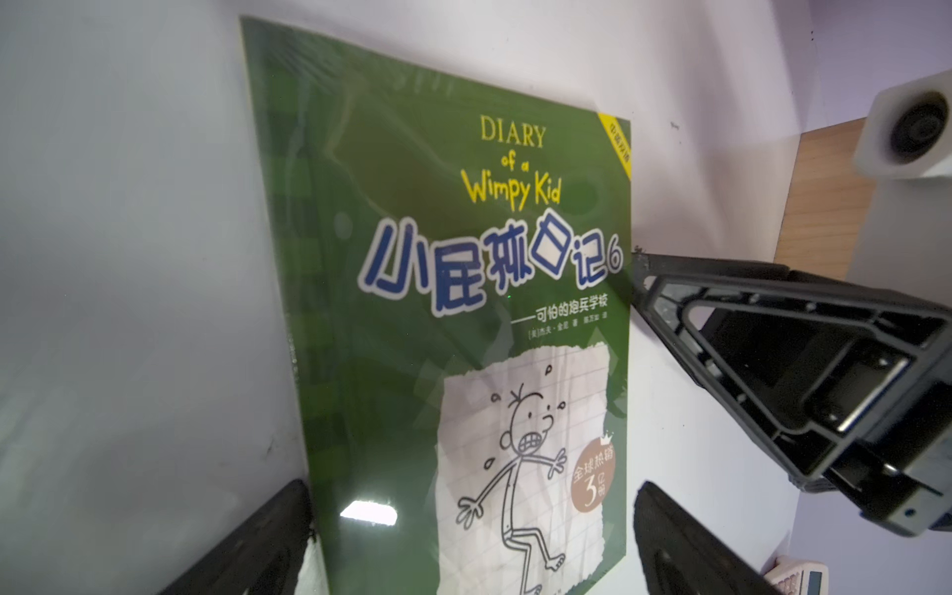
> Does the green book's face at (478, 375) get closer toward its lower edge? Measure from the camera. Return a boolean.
False
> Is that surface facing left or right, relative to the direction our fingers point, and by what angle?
Right by 37°
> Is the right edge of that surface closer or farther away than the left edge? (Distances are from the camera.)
Farther away
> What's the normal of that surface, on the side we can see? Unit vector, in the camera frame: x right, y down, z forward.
x=0.59, y=0.09, z=-0.80
